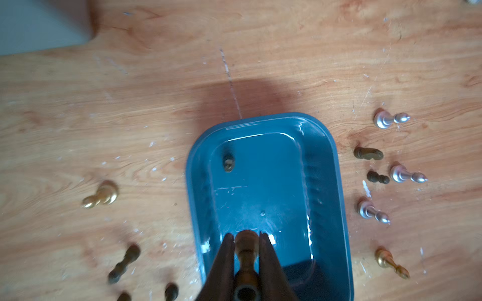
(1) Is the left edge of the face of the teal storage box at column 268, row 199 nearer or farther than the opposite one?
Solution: Nearer.
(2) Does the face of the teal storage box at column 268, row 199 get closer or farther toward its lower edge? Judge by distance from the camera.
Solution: Farther.
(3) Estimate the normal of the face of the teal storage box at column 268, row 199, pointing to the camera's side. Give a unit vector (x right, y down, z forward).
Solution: [0.08, 0.07, -0.99]
